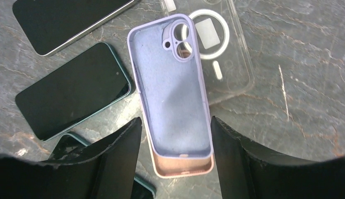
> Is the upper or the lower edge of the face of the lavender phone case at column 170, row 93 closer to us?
the upper edge
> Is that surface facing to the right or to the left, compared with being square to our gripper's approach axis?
to the left
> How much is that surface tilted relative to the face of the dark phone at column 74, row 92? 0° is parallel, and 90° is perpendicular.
17°
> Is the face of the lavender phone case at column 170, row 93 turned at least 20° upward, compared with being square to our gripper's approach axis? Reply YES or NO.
YES
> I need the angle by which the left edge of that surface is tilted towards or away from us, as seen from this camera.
away from us by 24°
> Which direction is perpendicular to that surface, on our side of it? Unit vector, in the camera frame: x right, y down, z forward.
(-0.39, 0.23, -0.89)
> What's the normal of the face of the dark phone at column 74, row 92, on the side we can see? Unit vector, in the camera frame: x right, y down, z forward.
(-0.12, 0.13, -0.98)
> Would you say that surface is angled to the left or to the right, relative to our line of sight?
to the left
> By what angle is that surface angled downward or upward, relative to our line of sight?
downward by 7°
